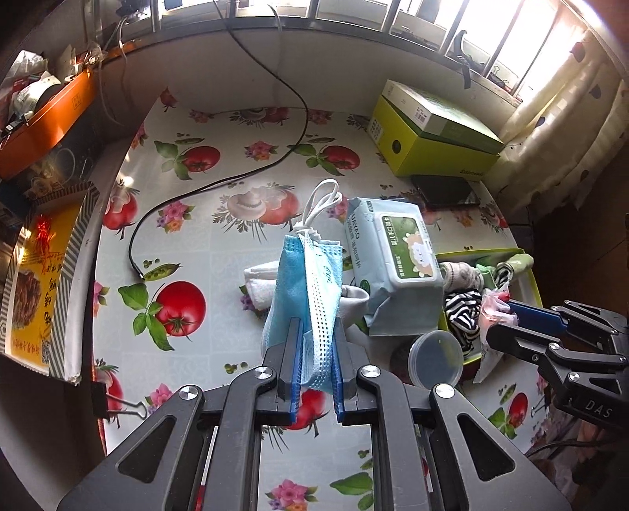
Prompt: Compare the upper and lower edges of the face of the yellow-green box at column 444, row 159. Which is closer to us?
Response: Upper.

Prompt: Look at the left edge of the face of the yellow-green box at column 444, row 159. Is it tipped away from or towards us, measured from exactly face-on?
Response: Towards.

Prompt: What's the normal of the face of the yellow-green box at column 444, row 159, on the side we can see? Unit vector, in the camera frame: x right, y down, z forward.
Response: x=0.24, y=0.89, z=-0.40

